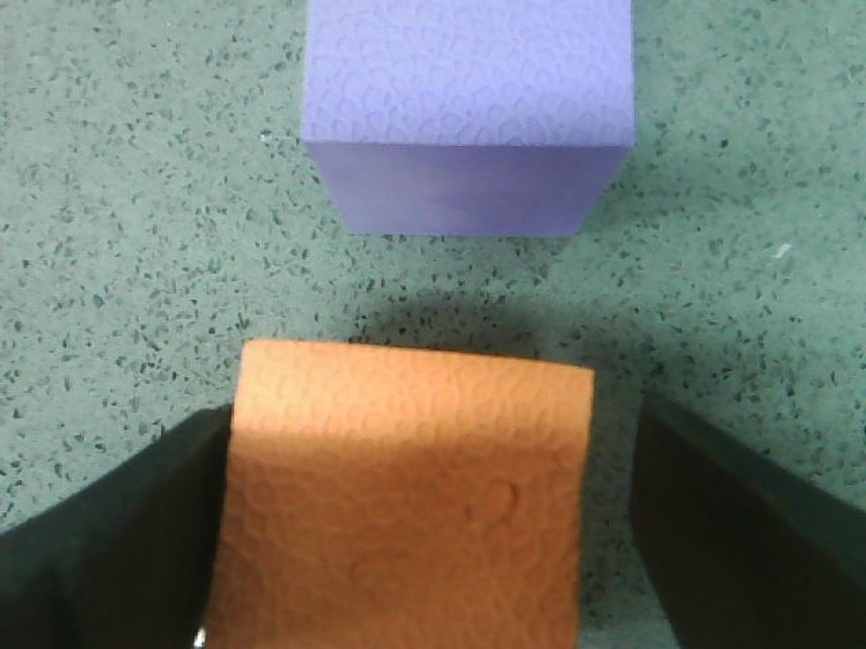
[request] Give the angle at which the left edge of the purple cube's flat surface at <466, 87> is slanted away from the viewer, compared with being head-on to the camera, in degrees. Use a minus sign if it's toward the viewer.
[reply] 0
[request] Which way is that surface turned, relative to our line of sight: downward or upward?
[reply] Upward.
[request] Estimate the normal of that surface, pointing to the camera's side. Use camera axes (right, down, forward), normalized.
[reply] [-0.05, -0.14, -0.99]
